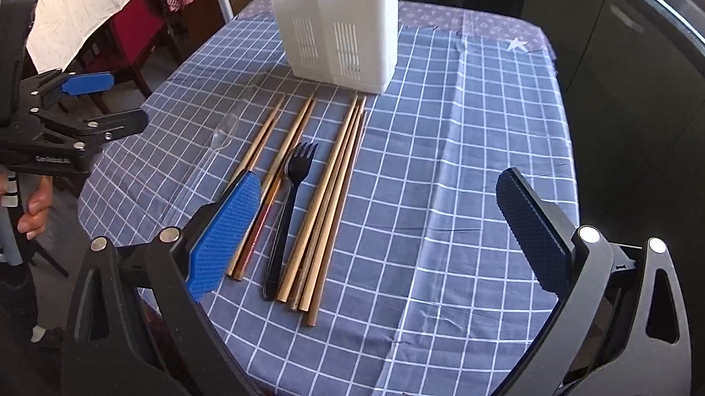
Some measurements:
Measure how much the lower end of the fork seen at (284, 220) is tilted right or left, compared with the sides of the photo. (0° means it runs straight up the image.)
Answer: 13 deg left
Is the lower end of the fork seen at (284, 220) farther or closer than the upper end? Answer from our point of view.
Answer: Closer
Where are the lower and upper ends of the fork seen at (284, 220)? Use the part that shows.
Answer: (267, 300) and (305, 140)
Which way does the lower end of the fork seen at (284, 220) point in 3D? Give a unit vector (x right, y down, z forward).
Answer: (-0.14, 0.92, -0.36)
